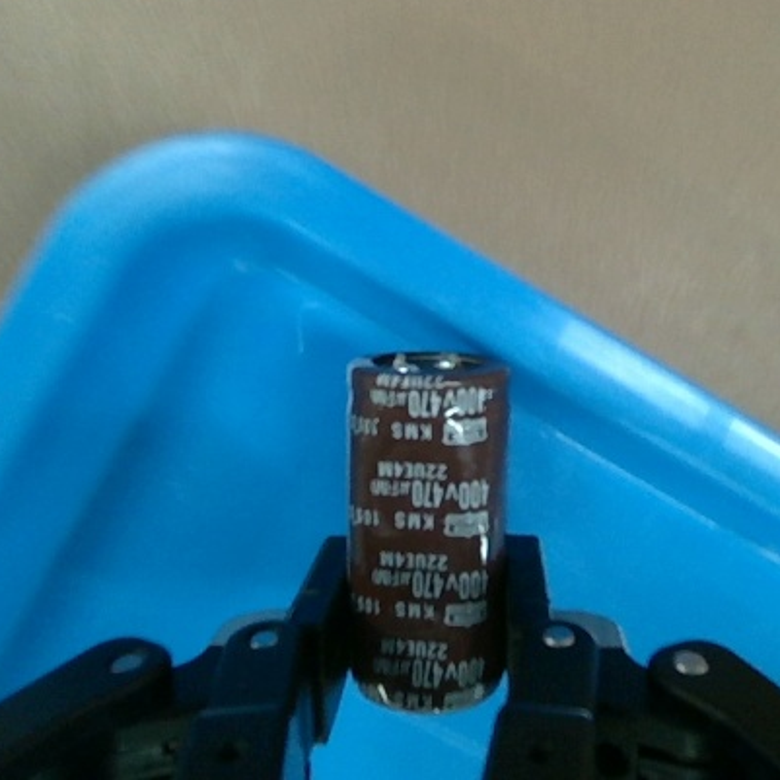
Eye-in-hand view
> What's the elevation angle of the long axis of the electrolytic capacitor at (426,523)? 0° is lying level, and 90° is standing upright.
1 degree
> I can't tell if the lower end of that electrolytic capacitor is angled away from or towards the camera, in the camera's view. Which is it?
away from the camera
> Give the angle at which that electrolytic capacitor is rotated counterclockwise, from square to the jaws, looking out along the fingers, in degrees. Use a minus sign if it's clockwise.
0
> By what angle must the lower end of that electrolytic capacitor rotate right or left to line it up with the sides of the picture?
turn it left by 1 degree
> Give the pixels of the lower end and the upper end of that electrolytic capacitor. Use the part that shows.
(431,713) and (423,352)
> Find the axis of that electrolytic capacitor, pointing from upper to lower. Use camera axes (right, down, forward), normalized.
[0.03, 0.99, 0.14]
